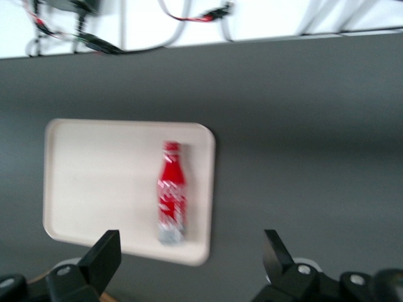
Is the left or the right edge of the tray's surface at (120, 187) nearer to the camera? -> right
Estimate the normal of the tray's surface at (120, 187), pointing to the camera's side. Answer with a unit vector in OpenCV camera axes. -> [-0.22, 0.00, -0.98]
